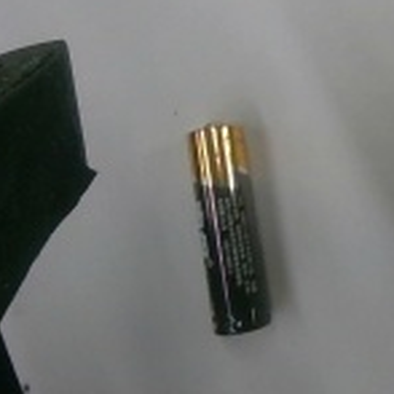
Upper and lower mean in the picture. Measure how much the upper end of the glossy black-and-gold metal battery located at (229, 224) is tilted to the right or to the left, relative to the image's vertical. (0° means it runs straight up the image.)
9 degrees to the left
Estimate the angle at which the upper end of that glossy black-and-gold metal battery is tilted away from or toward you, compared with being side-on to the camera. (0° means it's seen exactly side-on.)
5 degrees toward me
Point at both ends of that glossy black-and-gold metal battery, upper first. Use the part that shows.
(213, 124) and (246, 332)
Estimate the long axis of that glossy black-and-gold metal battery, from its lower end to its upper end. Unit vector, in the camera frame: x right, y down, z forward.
(-0.17, -0.99, -0.03)
